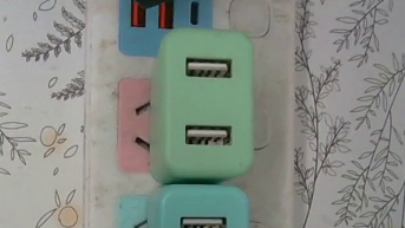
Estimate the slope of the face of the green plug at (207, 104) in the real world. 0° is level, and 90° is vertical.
1°

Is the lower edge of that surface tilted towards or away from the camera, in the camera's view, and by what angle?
12° towards

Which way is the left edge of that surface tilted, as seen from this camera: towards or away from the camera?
towards

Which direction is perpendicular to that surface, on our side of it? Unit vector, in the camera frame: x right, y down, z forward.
x=0.15, y=-0.18, z=-0.97

